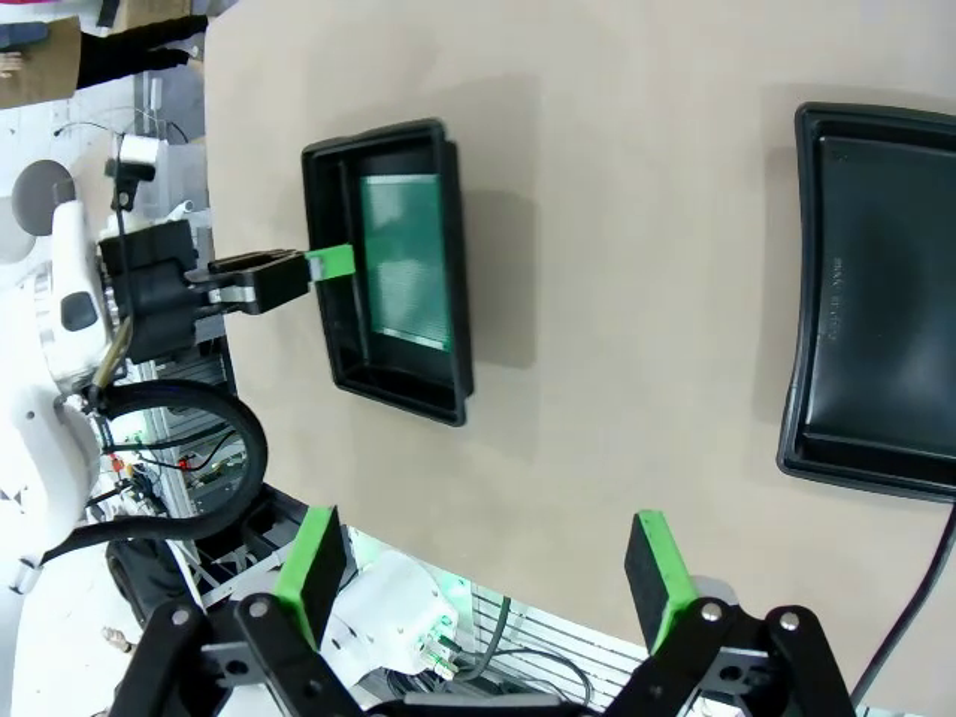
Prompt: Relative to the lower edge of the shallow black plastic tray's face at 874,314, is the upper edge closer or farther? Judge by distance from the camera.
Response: Closer.

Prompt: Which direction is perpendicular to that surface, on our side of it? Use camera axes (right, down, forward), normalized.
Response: x=-0.56, y=0.26, z=-0.79

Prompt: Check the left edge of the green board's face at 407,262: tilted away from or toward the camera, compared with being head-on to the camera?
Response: Away.

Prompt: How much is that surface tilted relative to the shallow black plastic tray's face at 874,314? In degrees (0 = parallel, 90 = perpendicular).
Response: 6°.

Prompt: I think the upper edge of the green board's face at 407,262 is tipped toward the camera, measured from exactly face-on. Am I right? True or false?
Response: True.

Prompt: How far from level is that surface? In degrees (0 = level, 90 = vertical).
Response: 5°.

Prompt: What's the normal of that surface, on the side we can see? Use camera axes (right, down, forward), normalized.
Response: x=-0.62, y=0.32, z=-0.72

